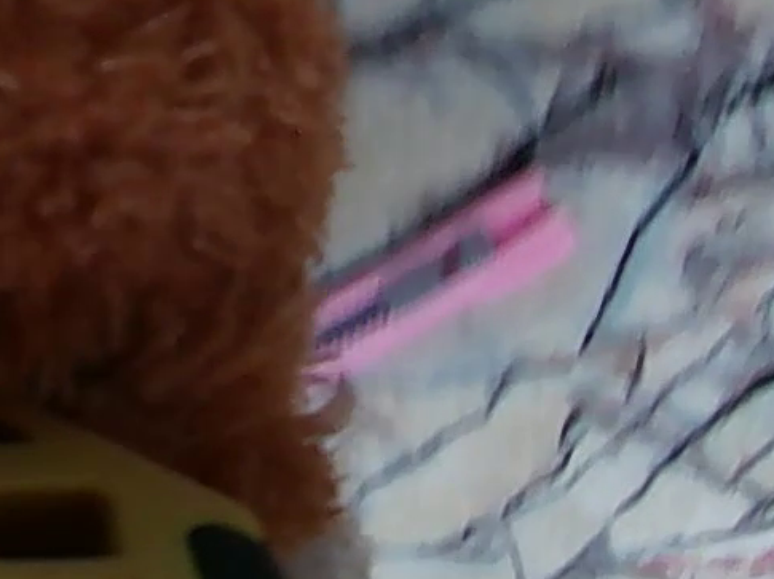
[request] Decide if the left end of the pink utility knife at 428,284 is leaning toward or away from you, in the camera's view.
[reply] toward
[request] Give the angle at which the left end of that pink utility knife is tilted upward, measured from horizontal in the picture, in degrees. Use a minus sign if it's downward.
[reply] -30
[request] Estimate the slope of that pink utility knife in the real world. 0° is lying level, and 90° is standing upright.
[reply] 1°
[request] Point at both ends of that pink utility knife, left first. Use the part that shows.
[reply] 294,356 and 557,204
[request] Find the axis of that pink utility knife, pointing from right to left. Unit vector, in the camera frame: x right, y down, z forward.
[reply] x=-0.87, y=0.45, z=-0.22
